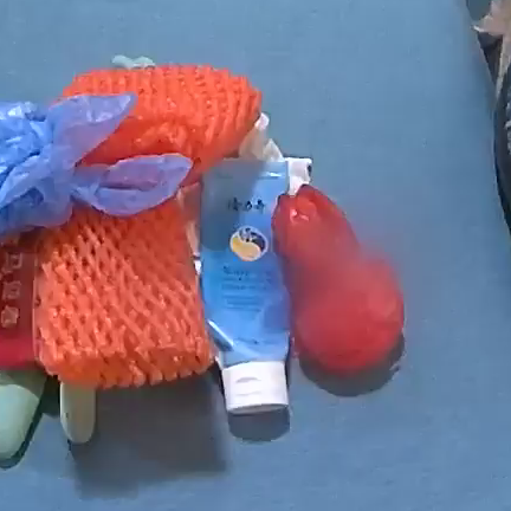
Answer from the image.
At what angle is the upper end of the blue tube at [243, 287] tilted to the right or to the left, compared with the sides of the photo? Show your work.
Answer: Ends: upper [230, 160]; lower [257, 413]
Result: To the left by 6°.
